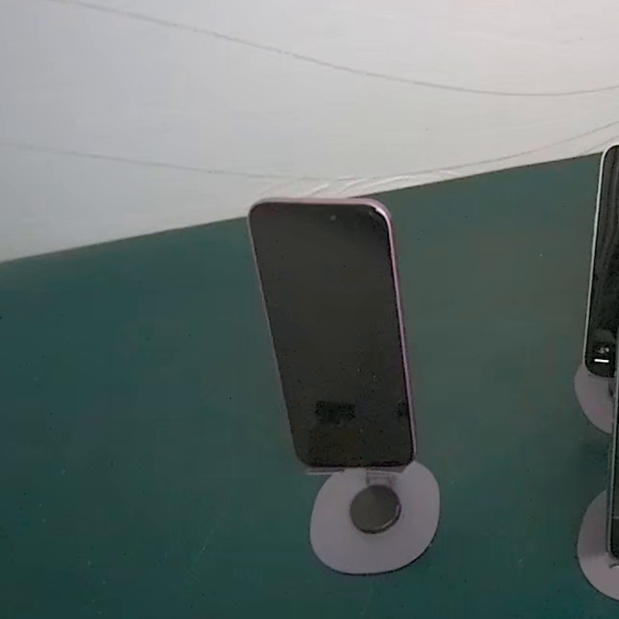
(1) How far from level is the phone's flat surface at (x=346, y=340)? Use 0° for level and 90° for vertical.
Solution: 61 deg
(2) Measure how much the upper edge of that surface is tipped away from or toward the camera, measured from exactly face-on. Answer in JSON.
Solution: {"direction": "toward", "degrees": 19}
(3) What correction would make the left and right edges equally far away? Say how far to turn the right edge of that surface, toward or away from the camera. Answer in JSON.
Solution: {"turn": "away", "degrees": 12}
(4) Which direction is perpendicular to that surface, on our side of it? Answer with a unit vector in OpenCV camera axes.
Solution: (-0.24, 0.29, -0.93)
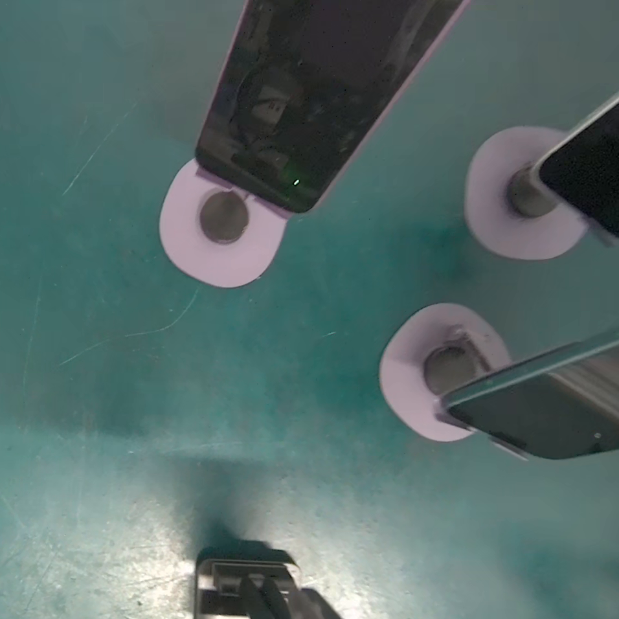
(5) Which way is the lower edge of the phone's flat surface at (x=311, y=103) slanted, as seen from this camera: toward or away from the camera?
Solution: away
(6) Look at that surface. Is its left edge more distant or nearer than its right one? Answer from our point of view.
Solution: more distant
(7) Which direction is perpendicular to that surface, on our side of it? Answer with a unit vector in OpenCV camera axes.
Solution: (-0.16, 0.74, -0.65)
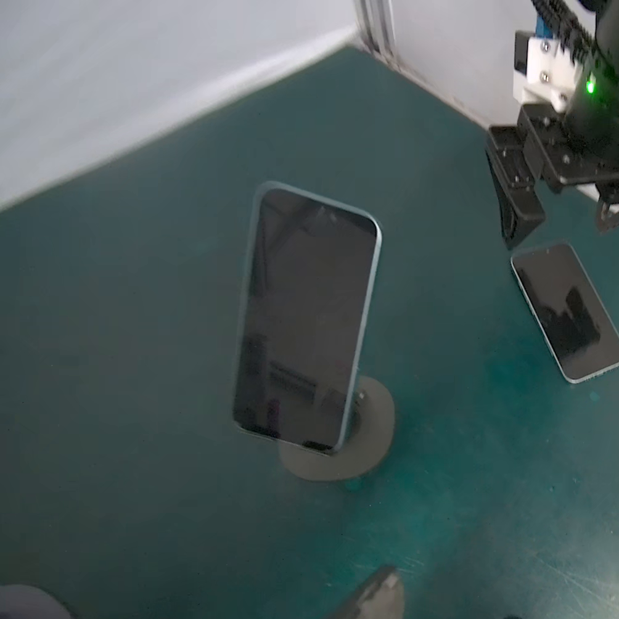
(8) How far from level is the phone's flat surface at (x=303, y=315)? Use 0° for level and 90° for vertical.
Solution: 42 deg
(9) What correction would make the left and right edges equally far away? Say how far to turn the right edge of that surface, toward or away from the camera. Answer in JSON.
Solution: {"turn": "away", "degrees": 30}
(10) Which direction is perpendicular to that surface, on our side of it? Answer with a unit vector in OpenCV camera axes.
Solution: (-0.49, 0.15, -0.86)
